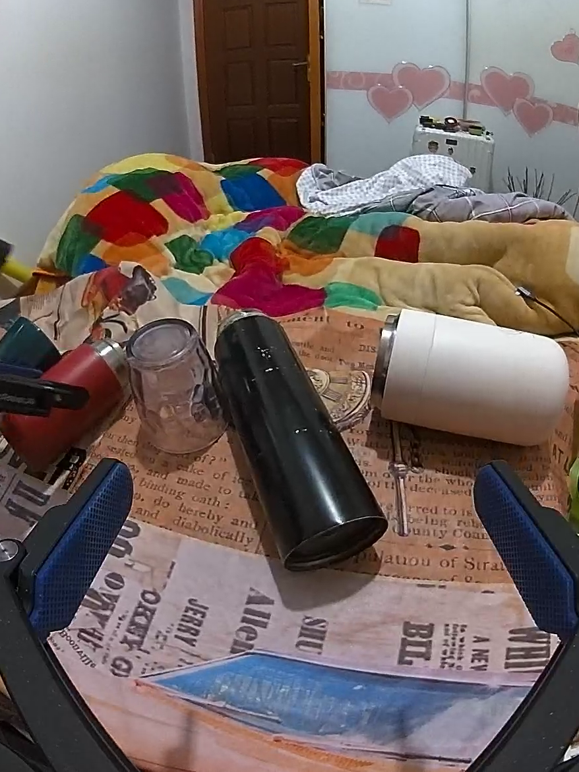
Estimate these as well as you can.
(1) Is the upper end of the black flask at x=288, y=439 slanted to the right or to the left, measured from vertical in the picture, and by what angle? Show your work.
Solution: Ends: upper x=235, y=314; lower x=344, y=561
Result: left by 24 degrees
